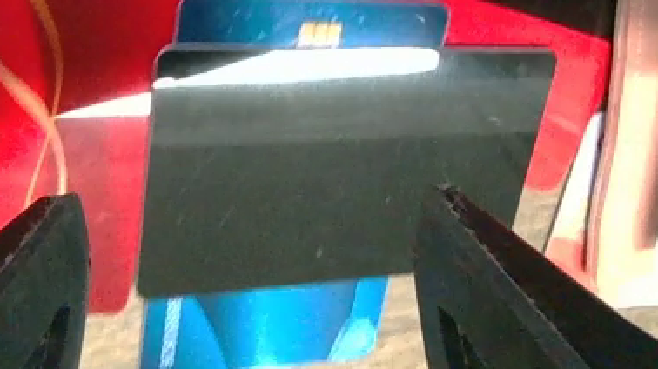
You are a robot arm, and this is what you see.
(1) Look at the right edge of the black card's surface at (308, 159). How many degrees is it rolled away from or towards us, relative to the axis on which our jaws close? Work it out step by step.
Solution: Normal (right, down, forward): x=0.37, y=0.52, z=-0.77
Line between the fingertips: x=0.99, y=-0.02, z=0.10
Result: Away by 16°.
